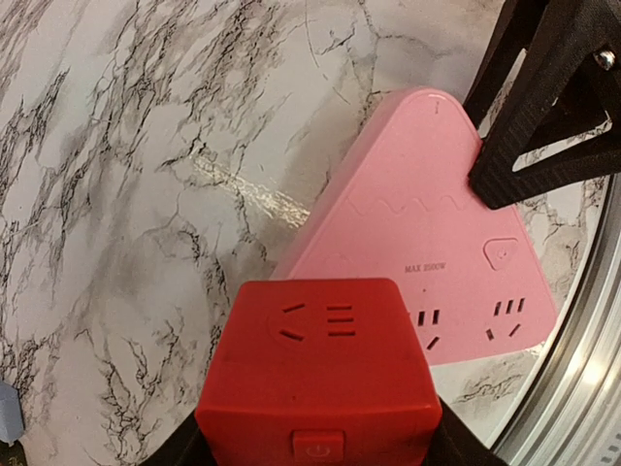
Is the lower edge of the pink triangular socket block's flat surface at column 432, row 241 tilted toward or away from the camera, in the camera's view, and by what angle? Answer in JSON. {"direction": "away", "degrees": 24}
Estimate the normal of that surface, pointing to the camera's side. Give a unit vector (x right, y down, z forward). x=-0.04, y=0.37, z=-0.93
